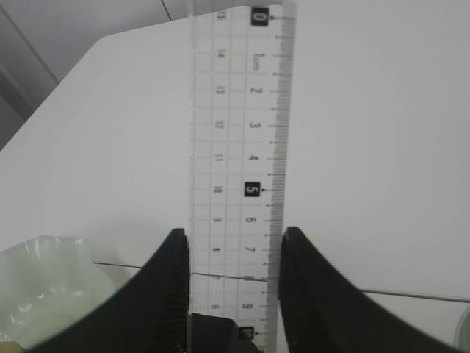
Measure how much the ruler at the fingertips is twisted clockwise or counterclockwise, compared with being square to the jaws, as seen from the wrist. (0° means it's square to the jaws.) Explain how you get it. Ends: upper (240, 0); lower (238, 352)
Axis, lower to upper (right, down, forward): [0.00, -0.97, -0.24]
Fingers: [-0.02, -0.45, 0.89]
Result: 0°
